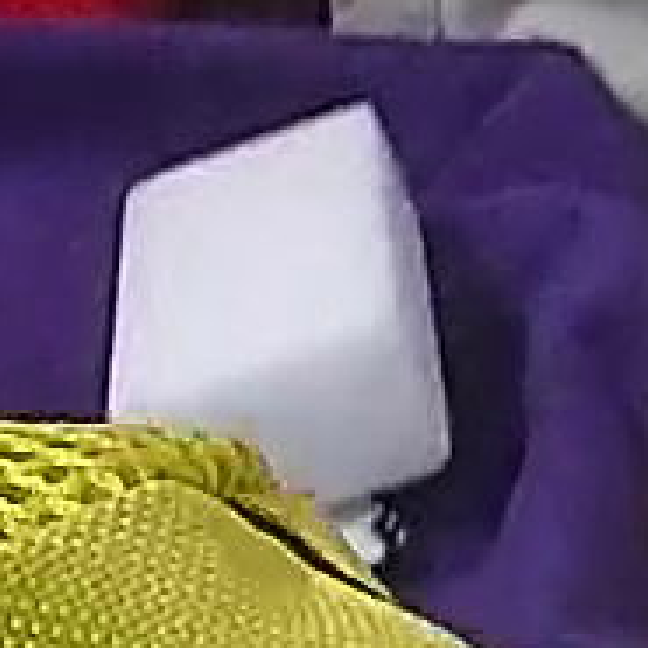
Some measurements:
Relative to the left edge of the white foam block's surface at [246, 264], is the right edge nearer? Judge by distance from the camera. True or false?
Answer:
true
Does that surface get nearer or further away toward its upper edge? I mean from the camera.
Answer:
further away
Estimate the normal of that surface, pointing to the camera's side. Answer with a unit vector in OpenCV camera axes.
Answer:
[-0.35, -0.78, -0.52]
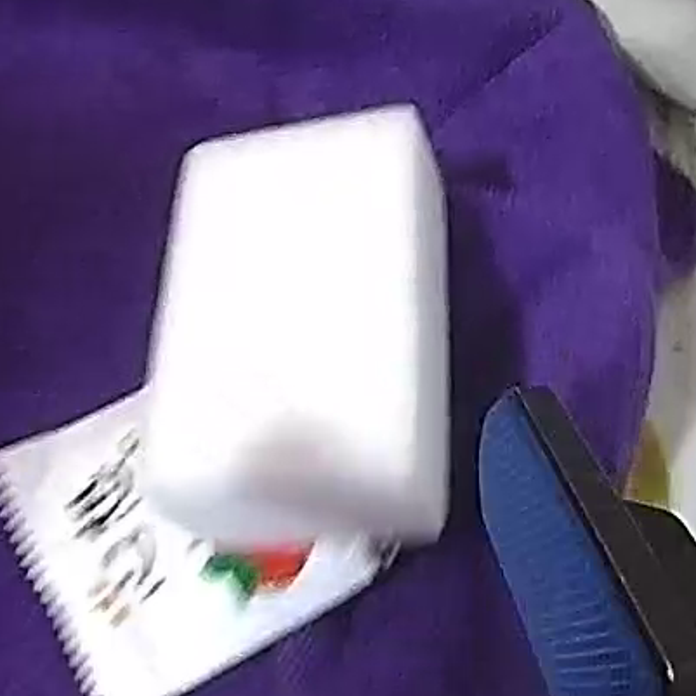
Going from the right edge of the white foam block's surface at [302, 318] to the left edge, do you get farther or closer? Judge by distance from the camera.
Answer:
farther
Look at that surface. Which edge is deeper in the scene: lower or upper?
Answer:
upper
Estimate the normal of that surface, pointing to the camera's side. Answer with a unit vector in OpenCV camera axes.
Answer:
[-0.29, -0.47, -0.84]
